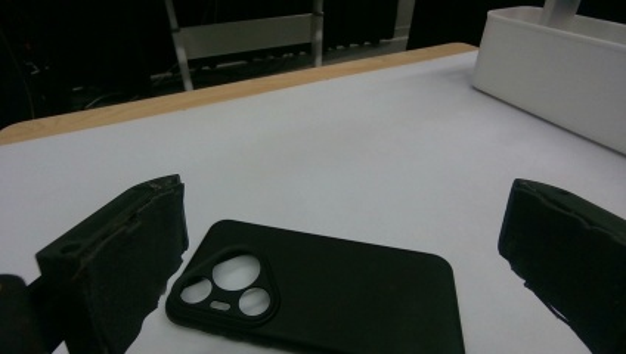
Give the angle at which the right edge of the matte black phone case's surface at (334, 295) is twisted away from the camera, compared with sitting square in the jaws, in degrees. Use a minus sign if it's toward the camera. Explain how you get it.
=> Normal (right, down, forward): x=0.02, y=-0.78, z=-0.63
Line between the fingertips: x=1.00, y=0.00, z=0.00
Result: 1
